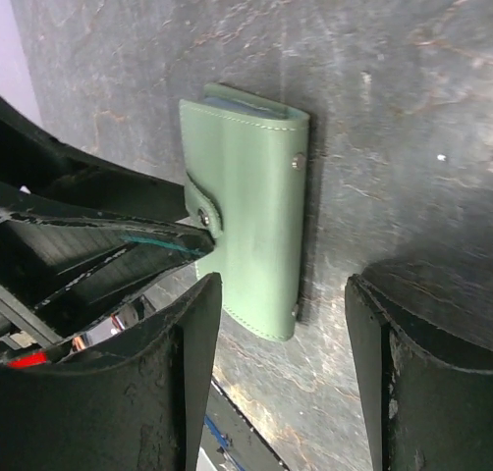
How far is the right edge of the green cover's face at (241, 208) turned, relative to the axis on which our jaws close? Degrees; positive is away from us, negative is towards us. -48
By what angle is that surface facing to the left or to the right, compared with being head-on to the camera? 57° to the left
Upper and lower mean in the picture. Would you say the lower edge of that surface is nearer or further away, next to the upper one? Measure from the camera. further away
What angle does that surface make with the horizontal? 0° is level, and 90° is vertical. 1°
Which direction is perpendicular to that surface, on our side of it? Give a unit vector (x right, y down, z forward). x=-0.80, y=0.28, z=-0.53
